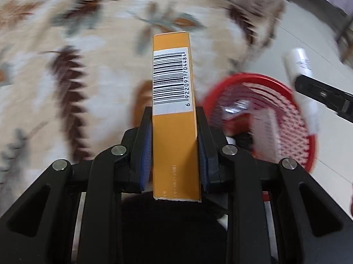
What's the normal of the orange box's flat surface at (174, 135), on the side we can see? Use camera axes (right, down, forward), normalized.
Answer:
[-0.07, -0.07, -0.99]
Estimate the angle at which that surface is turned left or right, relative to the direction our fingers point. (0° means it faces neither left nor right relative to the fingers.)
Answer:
7 deg left
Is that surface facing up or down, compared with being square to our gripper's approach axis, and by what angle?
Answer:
40 deg up
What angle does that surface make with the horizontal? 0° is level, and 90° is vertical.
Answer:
21 deg
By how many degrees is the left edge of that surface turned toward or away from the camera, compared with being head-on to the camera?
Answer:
5 deg away from the camera
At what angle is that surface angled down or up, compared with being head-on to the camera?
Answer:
3 deg up
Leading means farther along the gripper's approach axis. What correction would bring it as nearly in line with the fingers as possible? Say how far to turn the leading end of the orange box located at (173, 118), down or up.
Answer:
Turn it 49 deg down
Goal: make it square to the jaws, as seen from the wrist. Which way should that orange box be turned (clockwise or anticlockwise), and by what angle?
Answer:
Turn it 3 deg clockwise
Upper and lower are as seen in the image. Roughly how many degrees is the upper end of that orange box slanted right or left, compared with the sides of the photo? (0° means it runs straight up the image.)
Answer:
2 deg left
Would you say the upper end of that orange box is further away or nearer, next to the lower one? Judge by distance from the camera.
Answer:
Further away
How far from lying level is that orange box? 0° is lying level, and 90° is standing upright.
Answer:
15 deg
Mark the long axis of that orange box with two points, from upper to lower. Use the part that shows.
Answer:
(170, 32) and (177, 202)
